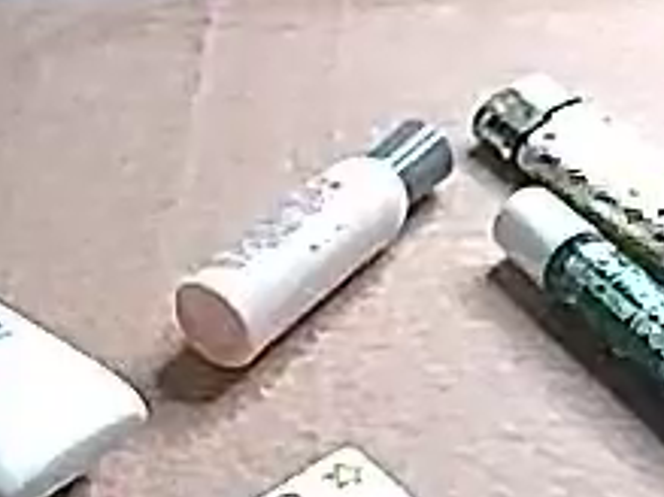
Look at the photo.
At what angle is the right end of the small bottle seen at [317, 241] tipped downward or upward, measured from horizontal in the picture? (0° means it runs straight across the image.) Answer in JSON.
{"direction": "up", "degrees": 40}
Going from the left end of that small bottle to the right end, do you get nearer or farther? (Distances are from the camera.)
Farther
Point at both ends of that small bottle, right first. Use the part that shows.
[450, 132] and [184, 351]
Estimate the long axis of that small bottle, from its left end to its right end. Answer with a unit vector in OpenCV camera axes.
(0.61, -0.51, 0.60)
